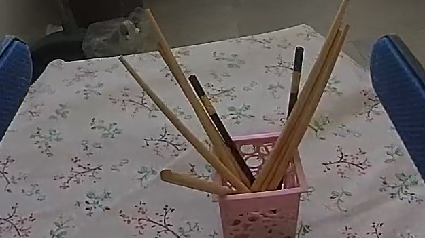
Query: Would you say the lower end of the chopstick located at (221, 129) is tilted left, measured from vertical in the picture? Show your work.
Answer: Ends: lower (253, 183); upper (191, 74)
Result: No
